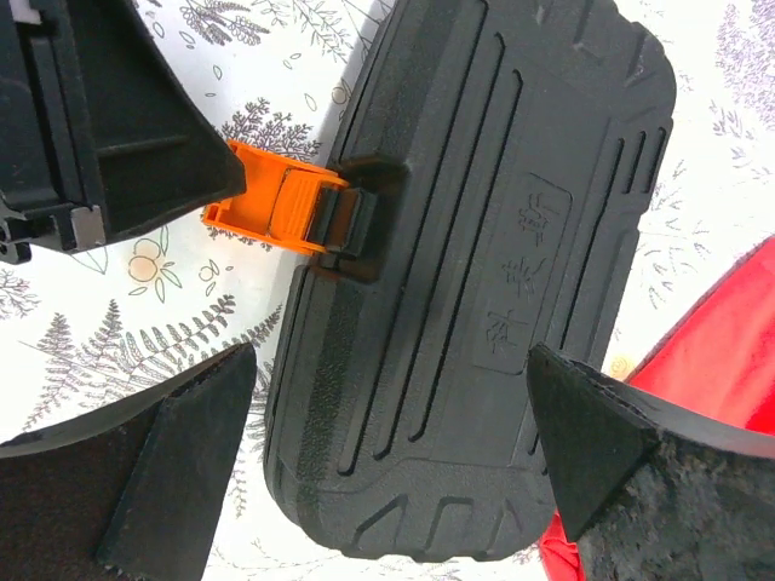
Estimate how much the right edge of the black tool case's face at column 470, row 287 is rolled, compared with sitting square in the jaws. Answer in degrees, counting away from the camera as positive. 27
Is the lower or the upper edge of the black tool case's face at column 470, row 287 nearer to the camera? upper
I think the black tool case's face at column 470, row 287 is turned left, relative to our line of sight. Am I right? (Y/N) N
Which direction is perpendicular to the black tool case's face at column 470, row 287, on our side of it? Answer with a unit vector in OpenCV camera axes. (0.43, 0.12, -0.89)
